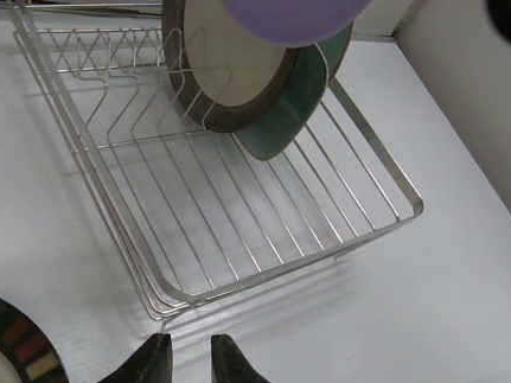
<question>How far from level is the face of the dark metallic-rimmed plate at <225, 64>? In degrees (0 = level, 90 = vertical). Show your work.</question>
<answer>Normal (right, down, forward): [-0.68, 0.23, -0.69]
Up: [0.41, -0.59, -0.70]
Result: 86°</answer>
